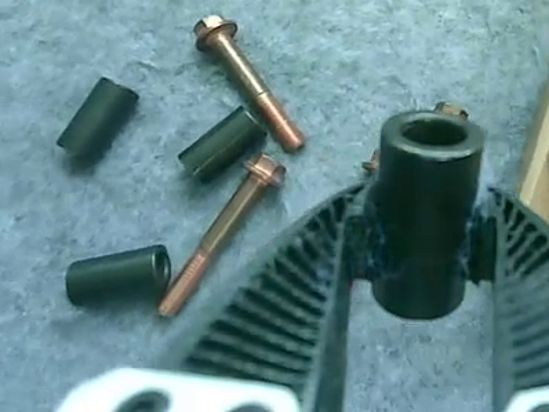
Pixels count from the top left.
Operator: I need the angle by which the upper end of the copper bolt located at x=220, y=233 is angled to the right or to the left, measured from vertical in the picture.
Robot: To the right by 35°.
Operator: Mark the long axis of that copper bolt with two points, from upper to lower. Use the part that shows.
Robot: x=271, y=158 and x=163, y=316
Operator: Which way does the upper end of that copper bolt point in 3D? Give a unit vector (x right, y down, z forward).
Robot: [0.54, -0.84, -0.06]
